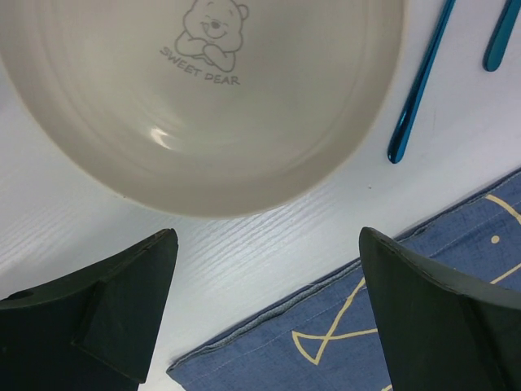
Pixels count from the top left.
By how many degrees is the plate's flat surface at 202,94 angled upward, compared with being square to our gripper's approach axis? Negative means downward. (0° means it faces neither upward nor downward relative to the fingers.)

28

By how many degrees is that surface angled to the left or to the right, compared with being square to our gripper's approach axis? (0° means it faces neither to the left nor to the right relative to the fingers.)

7 degrees right

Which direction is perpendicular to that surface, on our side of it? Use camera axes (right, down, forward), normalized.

[0.08, 0.37, -0.93]

